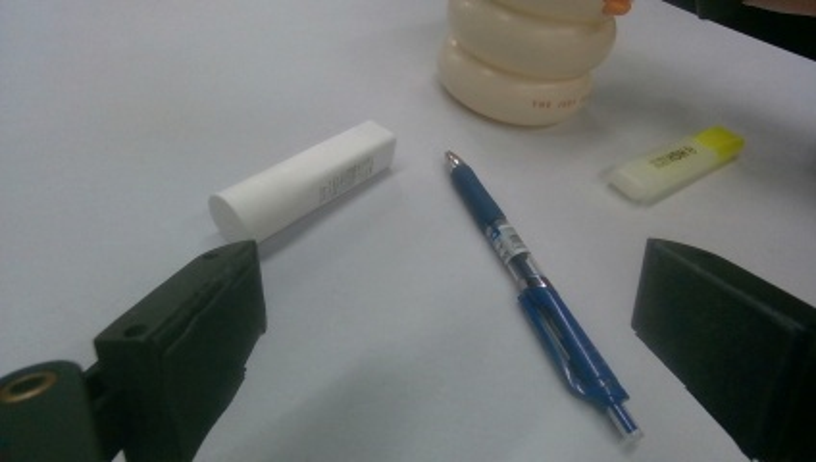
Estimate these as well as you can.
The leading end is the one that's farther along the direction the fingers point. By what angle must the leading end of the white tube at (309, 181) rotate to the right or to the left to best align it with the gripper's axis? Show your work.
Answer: Ends: right (394, 135); left (219, 231)
Axis, left to right (right, down, forward): [0.60, -0.49, 0.64]
Fingers: [0.00, -0.30, 0.95]
Result: turn it 38° left
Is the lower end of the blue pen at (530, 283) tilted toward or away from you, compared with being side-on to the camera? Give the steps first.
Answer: Ends: lower (628, 441); upper (447, 151)
Axis, upper to lower (right, down, forward): [0.33, 0.73, -0.60]
Result: toward
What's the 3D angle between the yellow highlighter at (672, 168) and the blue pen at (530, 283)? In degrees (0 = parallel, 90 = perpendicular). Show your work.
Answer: Ends: right (741, 135); left (613, 195)
Axis, left to right (right, down, forward): [0.83, -0.32, 0.45]
Other ends: upper (447, 151); lower (628, 441)
Other axis, lower to upper: [-0.33, -0.73, 0.60]
Result: 77°
